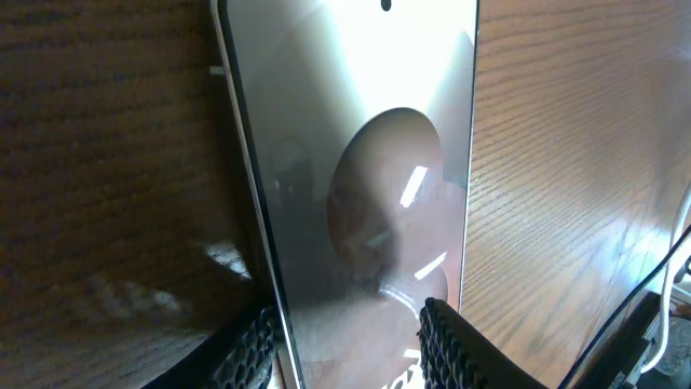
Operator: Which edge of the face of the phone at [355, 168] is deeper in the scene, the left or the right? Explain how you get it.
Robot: Normal (right, down, forward): [0.60, 0.27, -0.76]
Result: The right edge.
